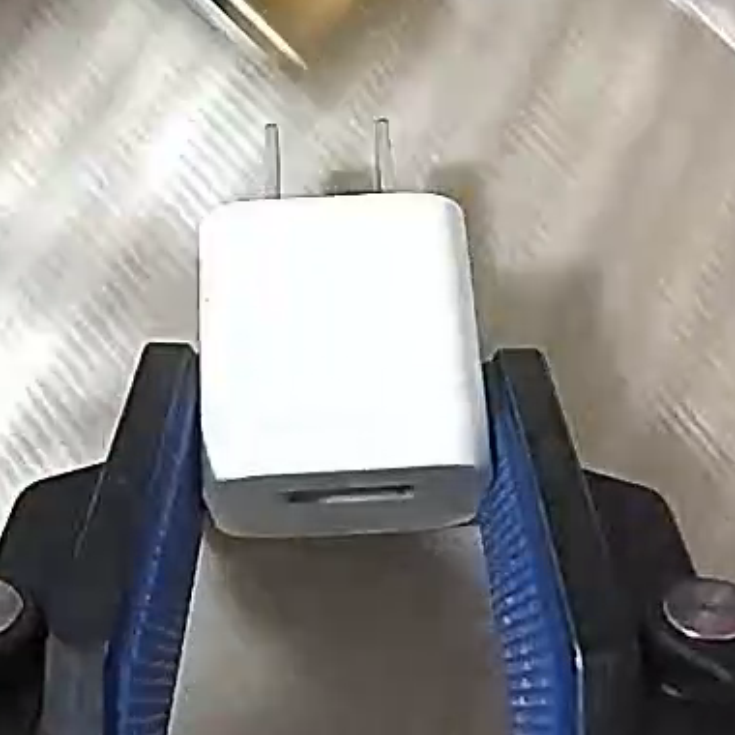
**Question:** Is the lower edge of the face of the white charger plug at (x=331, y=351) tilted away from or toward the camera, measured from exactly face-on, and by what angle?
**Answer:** toward by 22 deg

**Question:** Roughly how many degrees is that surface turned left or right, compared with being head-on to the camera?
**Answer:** left by 1 deg

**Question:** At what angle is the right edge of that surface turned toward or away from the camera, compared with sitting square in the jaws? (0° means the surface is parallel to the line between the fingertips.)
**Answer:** toward by 1 deg

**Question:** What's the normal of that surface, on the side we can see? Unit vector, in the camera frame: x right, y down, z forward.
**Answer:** (0.00, -0.36, -0.93)

